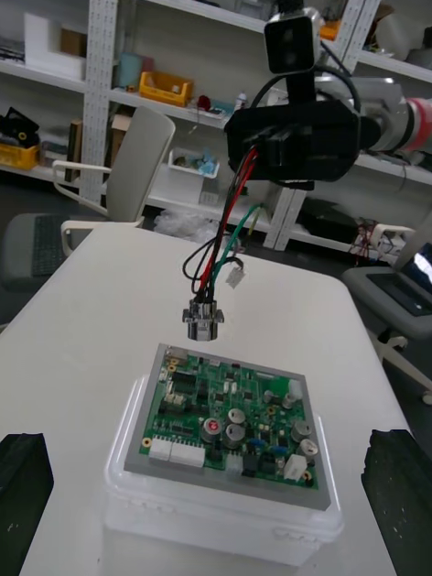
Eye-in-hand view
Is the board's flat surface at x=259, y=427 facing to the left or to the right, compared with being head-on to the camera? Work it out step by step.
Normal (right, down, forward): (0.23, -0.85, -0.47)
Result: Right

